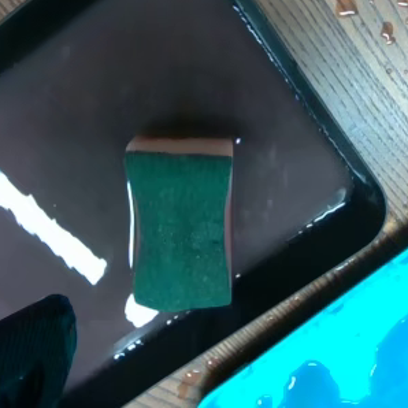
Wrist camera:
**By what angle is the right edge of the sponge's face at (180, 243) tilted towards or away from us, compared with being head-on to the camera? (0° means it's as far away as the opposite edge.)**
Towards by 8 degrees

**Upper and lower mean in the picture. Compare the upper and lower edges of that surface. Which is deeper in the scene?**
Lower

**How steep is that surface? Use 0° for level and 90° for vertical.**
0 degrees

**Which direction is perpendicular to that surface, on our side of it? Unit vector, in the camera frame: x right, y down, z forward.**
x=-0.08, y=0.36, z=-0.93

